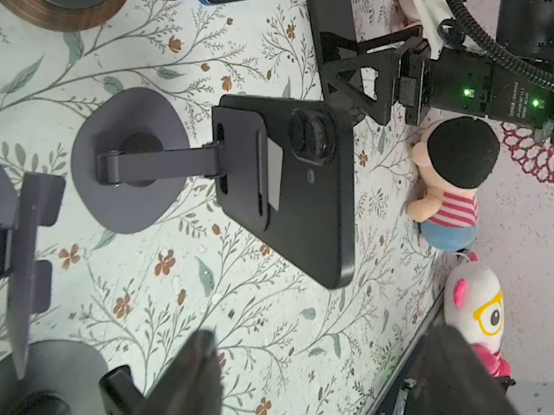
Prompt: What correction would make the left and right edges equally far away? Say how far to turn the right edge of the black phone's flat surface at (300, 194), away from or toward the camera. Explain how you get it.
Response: Normal (right, down, forward): x=-0.90, y=0.15, z=-0.40
Result: turn it away from the camera by 63°

